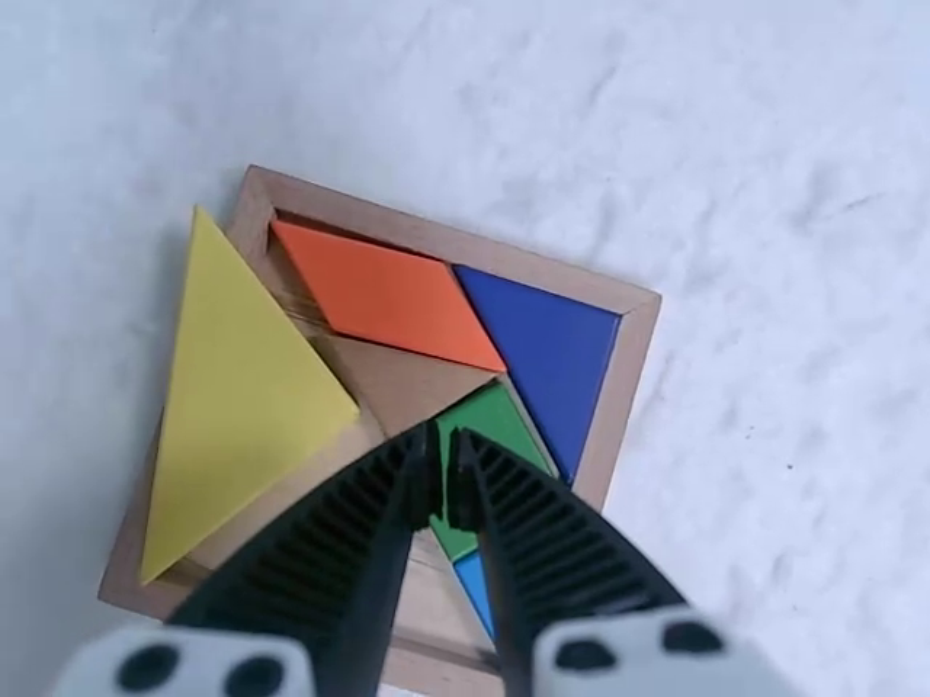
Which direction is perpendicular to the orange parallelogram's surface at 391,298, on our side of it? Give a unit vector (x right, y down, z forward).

x=0.05, y=-0.03, z=-1.00

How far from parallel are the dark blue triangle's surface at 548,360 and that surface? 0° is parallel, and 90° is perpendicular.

0°

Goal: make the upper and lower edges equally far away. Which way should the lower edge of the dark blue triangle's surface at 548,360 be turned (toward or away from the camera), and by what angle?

turn it away from the camera by 1°

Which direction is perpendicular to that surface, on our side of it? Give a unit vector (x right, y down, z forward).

x=0.05, y=-0.04, z=-1.00

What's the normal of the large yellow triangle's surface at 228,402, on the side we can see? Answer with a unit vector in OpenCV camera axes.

x=0.12, y=-0.02, z=-0.99

